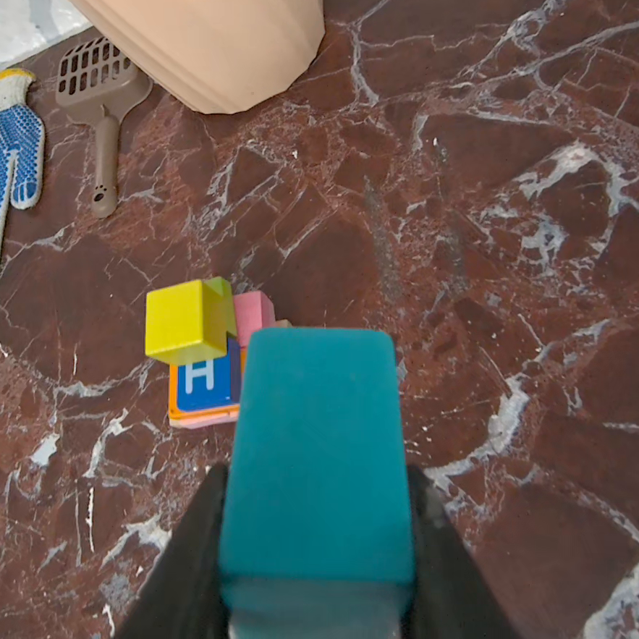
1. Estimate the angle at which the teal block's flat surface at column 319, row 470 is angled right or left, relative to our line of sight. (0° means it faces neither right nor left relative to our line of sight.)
2° right.
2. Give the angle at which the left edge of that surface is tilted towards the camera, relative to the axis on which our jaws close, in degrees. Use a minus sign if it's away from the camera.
0
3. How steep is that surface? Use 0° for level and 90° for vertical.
26°.
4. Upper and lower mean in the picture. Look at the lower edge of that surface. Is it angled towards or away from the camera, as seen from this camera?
Towards the camera.
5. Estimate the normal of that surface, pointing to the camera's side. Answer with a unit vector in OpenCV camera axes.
(0.03, -0.60, -0.80)
